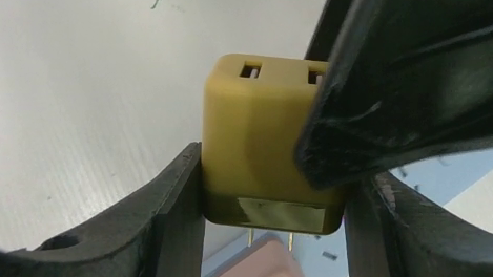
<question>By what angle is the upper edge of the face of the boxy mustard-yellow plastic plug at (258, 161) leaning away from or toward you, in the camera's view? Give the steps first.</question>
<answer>Normal (right, down, forward): x=-0.14, y=0.41, z=-0.90
Result: 27 deg toward me.</answer>
